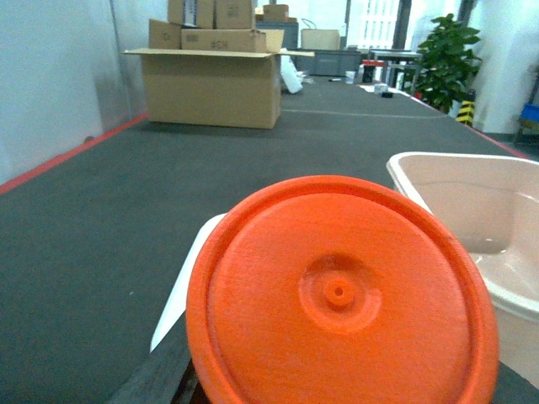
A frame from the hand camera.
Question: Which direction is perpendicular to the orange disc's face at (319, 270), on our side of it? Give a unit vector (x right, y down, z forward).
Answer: (0.01, -0.17, -0.98)

